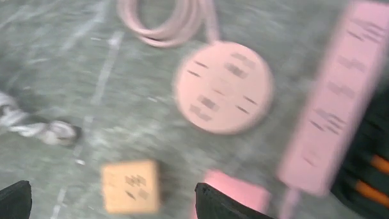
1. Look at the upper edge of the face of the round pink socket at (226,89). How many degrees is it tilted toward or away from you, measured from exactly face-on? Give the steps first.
Normal (right, down, forward): (0.05, -0.16, -0.99)
Result: 13° away from me
